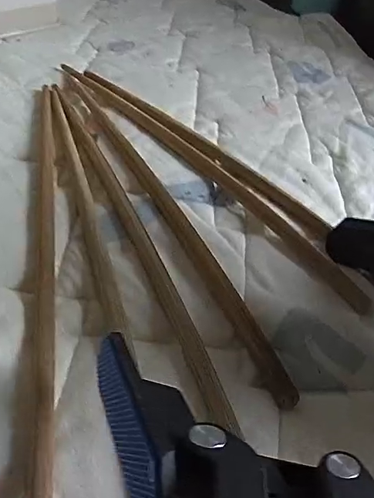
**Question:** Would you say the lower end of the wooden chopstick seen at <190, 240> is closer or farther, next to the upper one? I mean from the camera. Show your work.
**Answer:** Ends: lower <293, 407>; upper <72, 81>
Axis, upper to lower (right, down, forward): (0.48, 0.70, -0.53)
Result: Closer.

